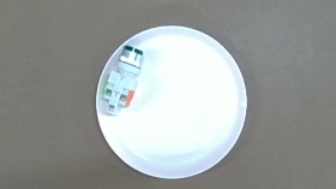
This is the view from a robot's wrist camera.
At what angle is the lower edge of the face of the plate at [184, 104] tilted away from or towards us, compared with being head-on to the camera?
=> 0°
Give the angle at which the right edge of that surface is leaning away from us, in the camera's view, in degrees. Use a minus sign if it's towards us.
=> -2
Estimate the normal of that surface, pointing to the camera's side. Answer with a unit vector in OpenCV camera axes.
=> x=-0.07, y=-0.02, z=-1.00
